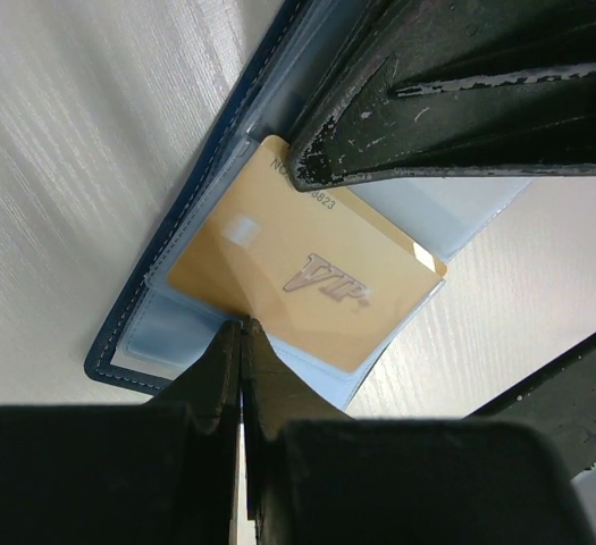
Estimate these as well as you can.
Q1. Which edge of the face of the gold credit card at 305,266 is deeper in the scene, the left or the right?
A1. right

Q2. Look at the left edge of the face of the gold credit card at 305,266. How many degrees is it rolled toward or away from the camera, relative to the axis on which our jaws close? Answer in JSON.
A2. {"direction": "toward", "degrees": 14}

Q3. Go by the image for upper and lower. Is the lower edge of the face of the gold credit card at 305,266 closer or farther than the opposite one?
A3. farther

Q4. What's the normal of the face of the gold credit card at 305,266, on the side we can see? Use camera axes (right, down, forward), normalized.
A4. x=0.34, y=0.48, z=-0.81

